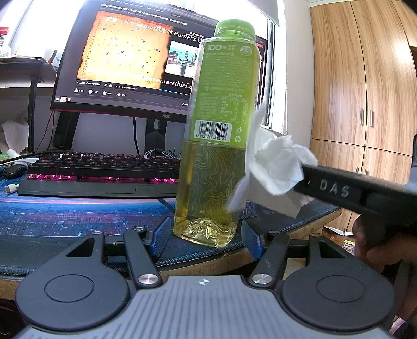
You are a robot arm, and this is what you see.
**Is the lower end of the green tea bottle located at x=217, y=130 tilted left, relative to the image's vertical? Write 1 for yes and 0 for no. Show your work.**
Ends: lower x=196, y=244; upper x=236, y=19
Result: 1

